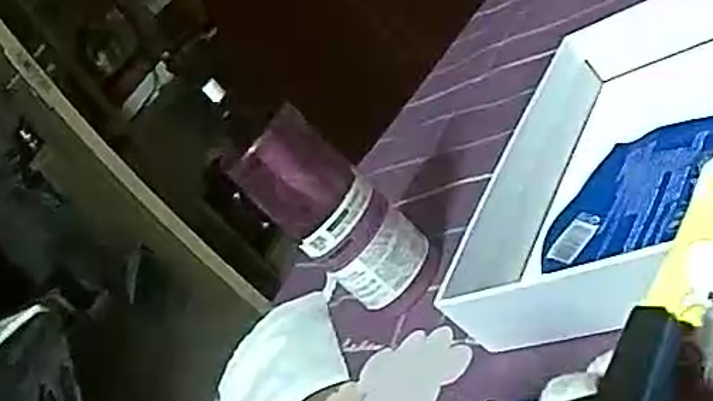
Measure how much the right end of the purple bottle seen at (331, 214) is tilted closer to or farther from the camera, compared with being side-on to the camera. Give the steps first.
Ends: right (410, 286); left (254, 138)
Axis, left to right (right, down, forward): x=0.72, y=0.65, z=0.23
Result: farther by 13 deg
